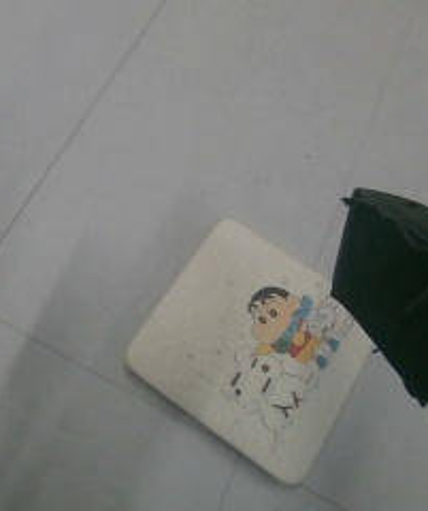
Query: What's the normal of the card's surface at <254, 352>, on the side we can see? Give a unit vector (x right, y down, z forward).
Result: (0.20, -0.35, -0.91)
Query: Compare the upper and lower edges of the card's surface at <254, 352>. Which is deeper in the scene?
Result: The upper edge
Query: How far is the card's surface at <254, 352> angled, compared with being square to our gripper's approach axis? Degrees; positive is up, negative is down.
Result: 38
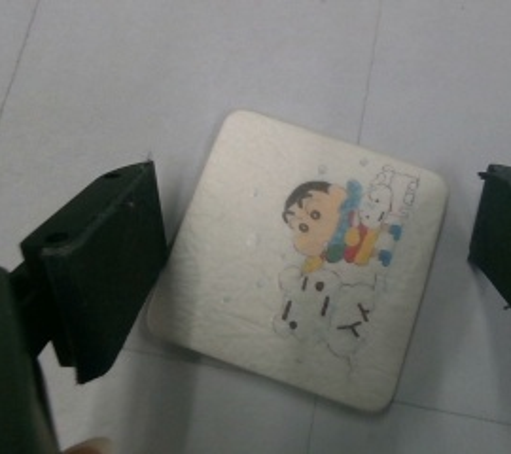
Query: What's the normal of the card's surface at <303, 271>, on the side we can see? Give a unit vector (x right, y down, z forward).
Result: (-0.08, -0.15, -0.98)
